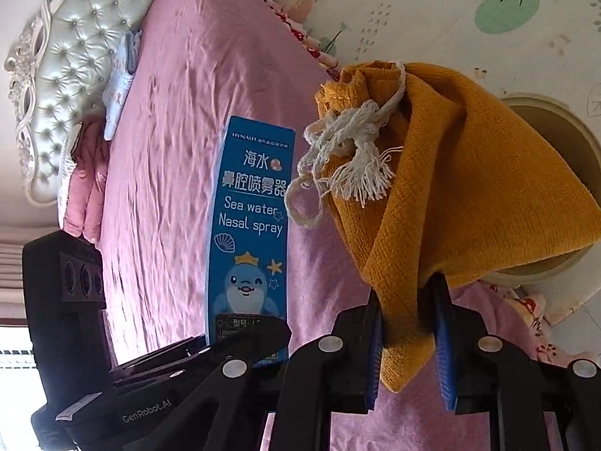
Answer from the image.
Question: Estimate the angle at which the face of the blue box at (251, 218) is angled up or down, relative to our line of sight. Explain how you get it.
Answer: Normal (right, down, forward): (0.18, -0.23, -0.96)
Result: Up by 14 degrees

